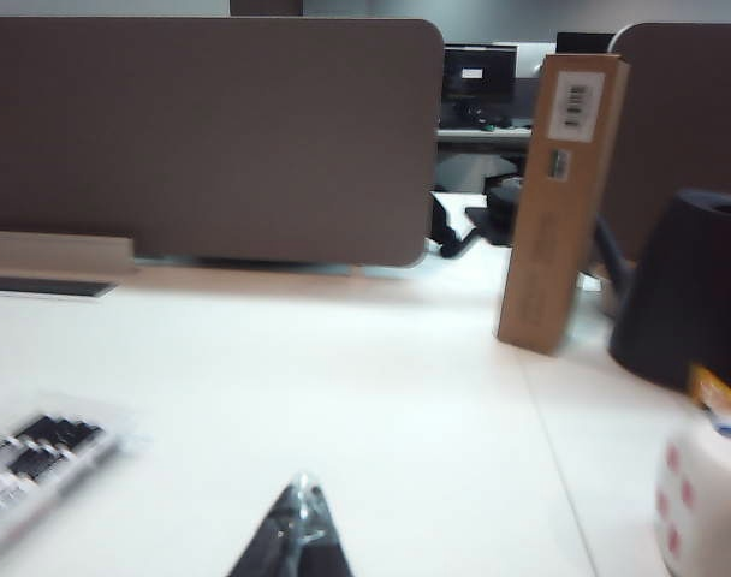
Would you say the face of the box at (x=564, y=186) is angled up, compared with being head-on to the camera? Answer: no
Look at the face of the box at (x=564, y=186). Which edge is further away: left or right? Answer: left
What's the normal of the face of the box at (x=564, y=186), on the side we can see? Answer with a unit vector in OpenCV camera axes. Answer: x=-0.53, y=0.36, z=-0.76
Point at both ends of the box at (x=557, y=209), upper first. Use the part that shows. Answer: (x=593, y=53) and (x=526, y=348)
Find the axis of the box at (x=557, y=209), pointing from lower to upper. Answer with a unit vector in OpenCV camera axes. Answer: x=0.06, y=-0.89, z=-0.46
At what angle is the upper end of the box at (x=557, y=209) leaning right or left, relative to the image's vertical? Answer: 13 degrees right
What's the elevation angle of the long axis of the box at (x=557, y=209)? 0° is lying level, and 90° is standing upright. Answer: 82 degrees
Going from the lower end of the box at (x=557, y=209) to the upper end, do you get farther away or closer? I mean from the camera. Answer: closer
